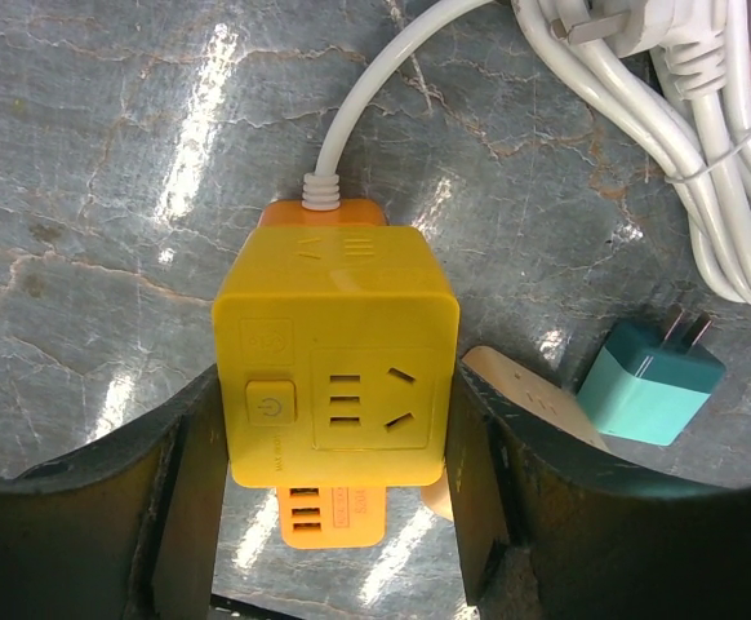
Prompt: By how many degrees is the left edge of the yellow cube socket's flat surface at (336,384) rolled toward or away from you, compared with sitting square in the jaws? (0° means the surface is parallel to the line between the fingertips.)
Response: 0 deg.

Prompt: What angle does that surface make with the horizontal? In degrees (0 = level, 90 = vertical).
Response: 5 deg.

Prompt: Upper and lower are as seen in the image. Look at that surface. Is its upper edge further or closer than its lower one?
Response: Closer.

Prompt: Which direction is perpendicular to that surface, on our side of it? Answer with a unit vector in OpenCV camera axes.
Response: x=0.05, y=0.38, z=-0.93

